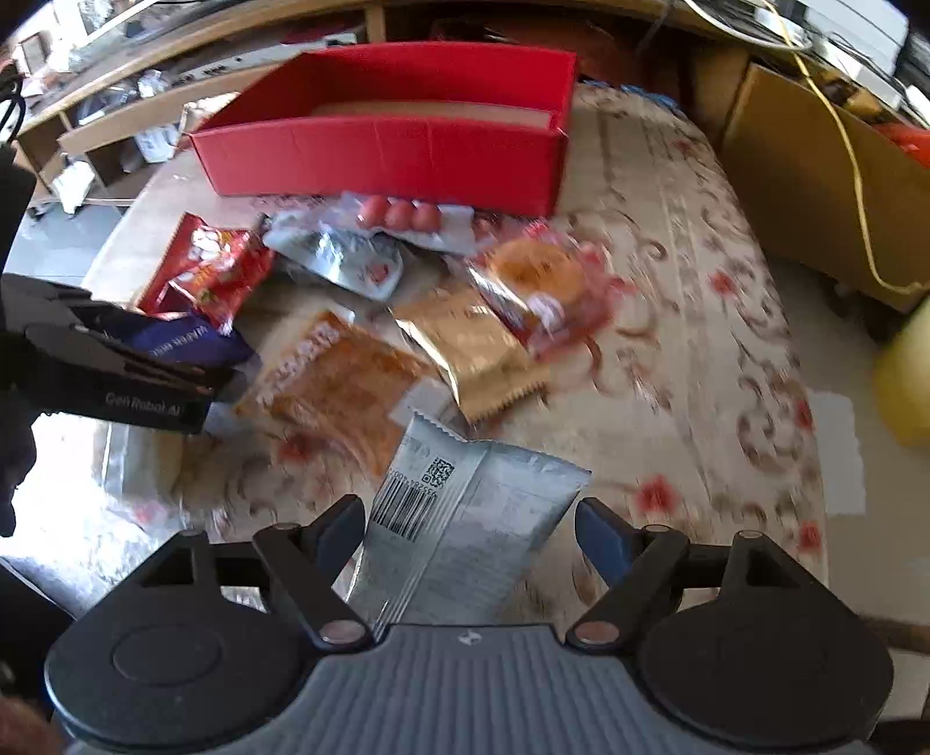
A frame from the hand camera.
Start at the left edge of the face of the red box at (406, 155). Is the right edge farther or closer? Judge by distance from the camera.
Closer.

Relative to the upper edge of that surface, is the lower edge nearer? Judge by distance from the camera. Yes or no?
No.

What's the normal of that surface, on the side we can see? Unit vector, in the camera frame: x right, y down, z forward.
(-0.24, 0.85, -0.46)

